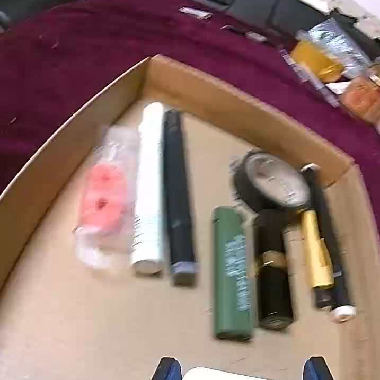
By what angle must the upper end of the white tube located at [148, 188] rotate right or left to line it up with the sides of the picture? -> Turn it 3° left.
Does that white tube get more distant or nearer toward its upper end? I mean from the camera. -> More distant.
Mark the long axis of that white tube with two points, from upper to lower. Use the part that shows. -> [154, 102] and [147, 274]
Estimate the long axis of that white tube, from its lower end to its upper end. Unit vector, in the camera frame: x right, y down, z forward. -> x=-0.06, y=-0.71, z=0.70
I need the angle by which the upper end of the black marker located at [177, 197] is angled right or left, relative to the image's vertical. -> 5° left.
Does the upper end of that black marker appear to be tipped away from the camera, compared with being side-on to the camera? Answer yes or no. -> Yes.
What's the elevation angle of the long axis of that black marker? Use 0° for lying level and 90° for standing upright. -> 1°.
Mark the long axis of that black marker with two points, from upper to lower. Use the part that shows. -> [171, 109] and [186, 285]
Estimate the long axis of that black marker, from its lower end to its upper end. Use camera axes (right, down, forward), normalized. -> x=-0.09, y=-0.73, z=0.68
